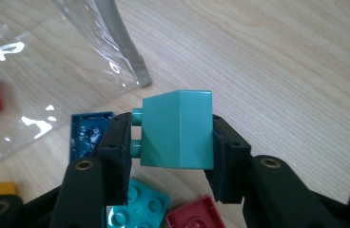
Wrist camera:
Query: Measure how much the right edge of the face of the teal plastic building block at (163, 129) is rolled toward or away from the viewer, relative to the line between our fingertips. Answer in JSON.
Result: {"direction": "toward", "degrees": 40}
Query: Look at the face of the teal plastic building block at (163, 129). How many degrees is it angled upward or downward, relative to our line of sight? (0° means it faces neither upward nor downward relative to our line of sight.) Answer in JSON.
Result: {"direction": "up", "degrees": 5}
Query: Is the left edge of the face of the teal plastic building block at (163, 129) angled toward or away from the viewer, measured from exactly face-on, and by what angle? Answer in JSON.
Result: {"direction": "away", "degrees": 35}
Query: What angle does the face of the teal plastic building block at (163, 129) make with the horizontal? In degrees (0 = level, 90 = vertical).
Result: 35°
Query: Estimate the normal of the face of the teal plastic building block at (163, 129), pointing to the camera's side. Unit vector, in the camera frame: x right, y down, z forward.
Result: [-0.53, -0.13, -0.84]
